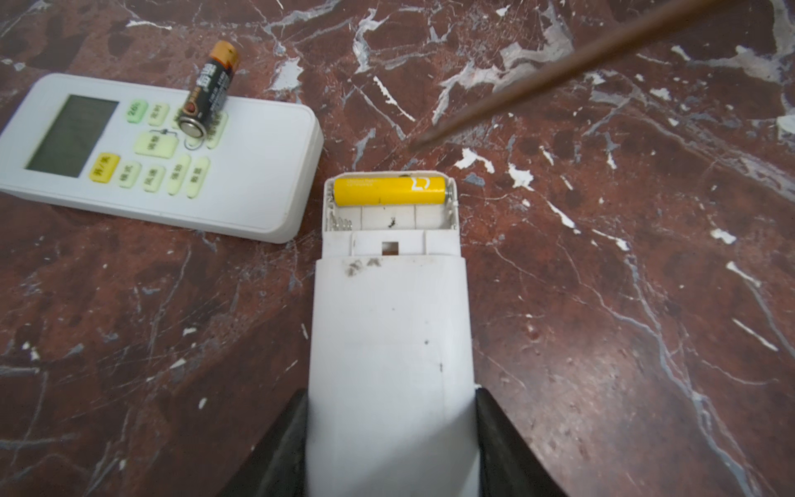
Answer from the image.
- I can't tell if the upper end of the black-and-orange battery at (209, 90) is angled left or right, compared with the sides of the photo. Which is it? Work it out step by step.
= Ends: upper (231, 45); lower (188, 135)
Result: right
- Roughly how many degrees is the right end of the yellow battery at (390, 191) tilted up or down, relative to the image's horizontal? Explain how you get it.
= Ends: right (446, 189); left (333, 193)
Result: up by 2°
